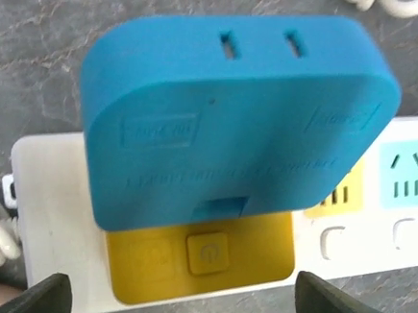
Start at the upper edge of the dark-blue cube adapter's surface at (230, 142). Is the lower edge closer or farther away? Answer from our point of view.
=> farther away
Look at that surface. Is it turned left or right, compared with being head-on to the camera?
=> right
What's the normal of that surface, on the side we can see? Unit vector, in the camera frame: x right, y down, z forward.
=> (0.22, 0.78, -0.59)
